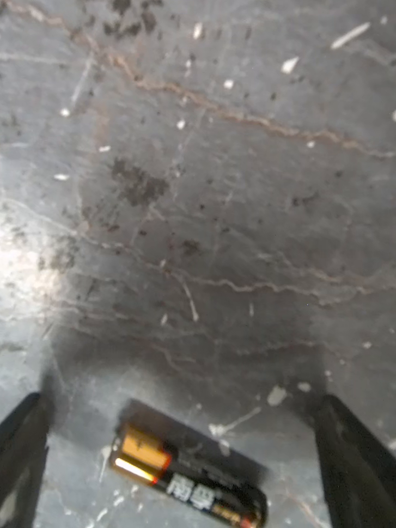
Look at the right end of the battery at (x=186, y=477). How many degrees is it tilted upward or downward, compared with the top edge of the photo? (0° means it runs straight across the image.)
24 degrees downward

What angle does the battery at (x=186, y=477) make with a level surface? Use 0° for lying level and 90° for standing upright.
1 degree

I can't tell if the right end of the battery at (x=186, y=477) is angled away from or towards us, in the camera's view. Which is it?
away from us

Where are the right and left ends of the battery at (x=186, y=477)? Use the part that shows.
(x=266, y=513) and (x=113, y=444)

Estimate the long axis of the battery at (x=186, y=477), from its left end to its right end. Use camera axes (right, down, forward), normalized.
x=0.87, y=0.44, z=0.24

